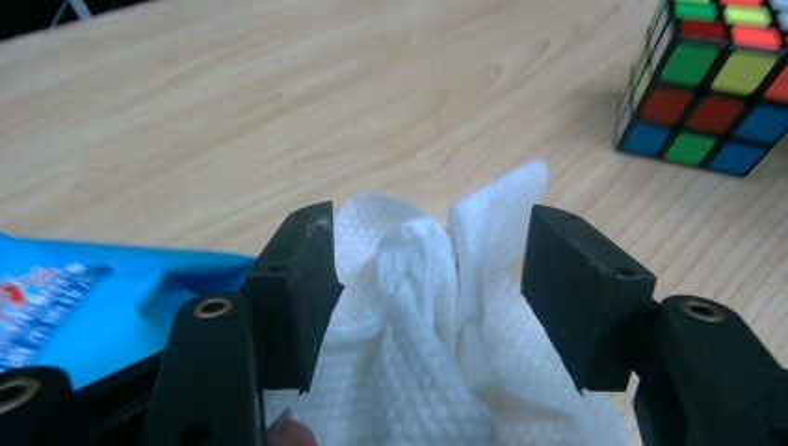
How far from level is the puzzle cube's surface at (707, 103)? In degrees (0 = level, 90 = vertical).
89°.
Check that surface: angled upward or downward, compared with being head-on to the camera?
Downward.
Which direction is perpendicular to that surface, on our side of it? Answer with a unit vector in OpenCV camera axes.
x=-0.36, y=0.71, z=-0.60
